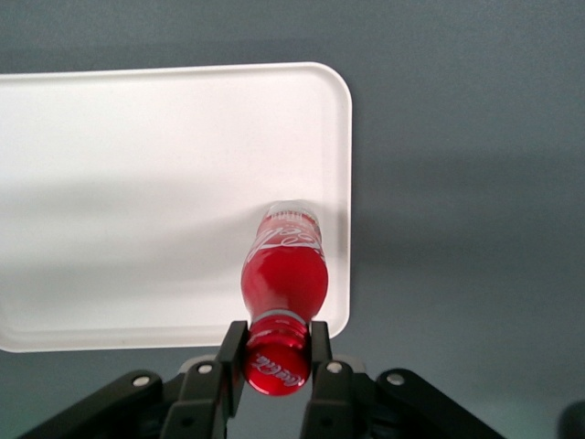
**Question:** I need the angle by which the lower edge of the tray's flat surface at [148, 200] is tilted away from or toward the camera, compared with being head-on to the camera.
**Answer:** 18° away from the camera

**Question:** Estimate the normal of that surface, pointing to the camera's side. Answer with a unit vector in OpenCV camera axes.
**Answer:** (0.02, 0.33, -0.94)

